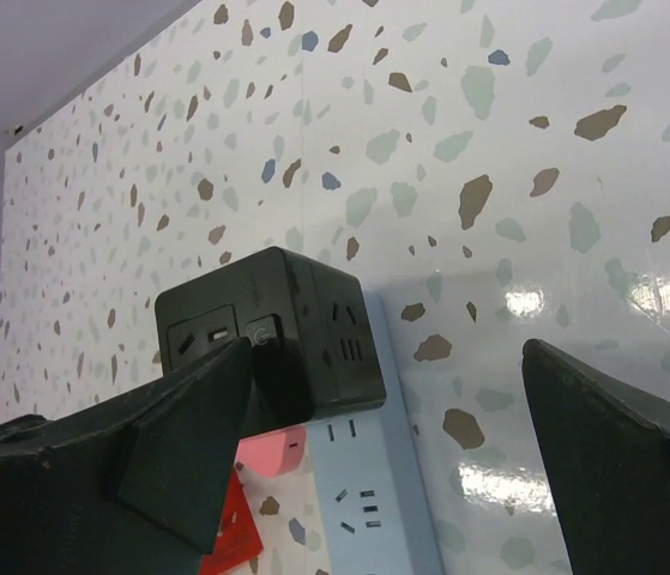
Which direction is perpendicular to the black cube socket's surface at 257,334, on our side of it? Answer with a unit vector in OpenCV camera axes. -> (-0.51, -0.13, -0.85)
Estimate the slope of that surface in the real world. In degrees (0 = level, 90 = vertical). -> 13°
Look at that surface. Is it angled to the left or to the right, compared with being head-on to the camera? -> Left
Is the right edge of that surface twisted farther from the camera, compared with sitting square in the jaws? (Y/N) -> N
